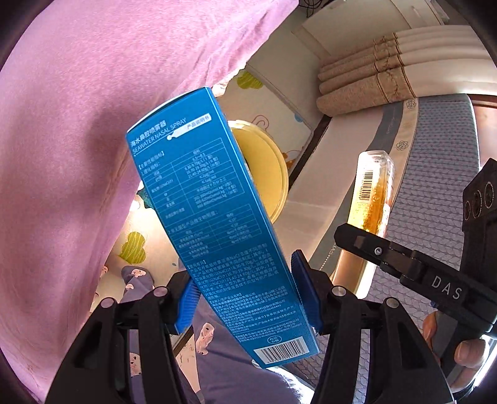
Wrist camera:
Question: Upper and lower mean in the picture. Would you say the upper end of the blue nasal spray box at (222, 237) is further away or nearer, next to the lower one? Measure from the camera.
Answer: nearer

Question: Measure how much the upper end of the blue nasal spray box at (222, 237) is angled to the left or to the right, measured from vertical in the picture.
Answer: to the left by 25 degrees

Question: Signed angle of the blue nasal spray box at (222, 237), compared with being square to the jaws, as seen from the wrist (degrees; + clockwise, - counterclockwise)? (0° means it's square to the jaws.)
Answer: -22

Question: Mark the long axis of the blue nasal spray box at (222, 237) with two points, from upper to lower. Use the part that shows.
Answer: (167, 100) and (292, 367)

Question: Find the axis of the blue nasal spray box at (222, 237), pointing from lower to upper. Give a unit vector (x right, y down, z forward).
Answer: x=-0.37, y=-0.91, z=-0.18

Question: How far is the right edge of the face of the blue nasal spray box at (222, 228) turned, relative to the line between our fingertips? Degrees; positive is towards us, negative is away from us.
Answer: 1

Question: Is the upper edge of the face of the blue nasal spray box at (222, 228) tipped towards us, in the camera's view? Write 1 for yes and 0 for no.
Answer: 1

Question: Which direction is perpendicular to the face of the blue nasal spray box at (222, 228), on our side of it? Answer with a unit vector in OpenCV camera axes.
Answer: x=-0.02, y=0.19, z=-0.98

